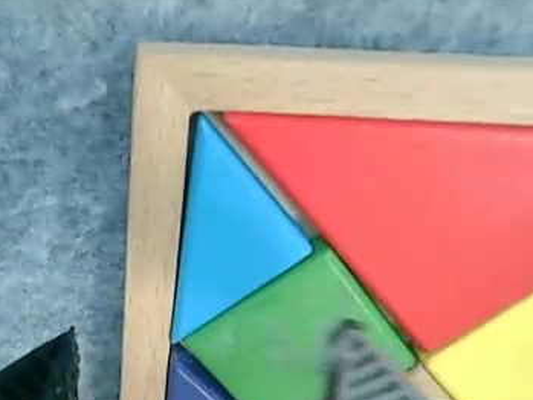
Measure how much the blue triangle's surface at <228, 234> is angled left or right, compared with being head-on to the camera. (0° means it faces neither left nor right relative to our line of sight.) Right by 6 degrees.
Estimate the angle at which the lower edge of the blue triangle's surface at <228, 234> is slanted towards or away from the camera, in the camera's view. Away by 26 degrees.
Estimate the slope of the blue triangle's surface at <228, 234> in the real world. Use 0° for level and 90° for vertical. 1 degree.
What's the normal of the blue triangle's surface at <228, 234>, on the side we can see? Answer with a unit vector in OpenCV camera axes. (0.15, 0.40, -0.90)
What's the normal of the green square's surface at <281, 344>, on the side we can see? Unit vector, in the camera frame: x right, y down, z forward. (0.14, 0.40, -0.90)
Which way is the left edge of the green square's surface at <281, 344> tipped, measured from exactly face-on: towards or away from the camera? Towards.
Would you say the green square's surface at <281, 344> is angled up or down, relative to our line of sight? Down.
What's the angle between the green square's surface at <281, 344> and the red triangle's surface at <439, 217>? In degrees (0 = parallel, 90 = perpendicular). 1 degree.
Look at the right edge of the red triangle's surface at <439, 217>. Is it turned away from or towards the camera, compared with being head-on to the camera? Away.
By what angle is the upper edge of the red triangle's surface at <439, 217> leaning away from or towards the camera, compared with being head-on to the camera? Towards by 26 degrees.
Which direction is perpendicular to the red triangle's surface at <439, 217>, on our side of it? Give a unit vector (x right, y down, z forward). (0.16, 0.39, -0.91)
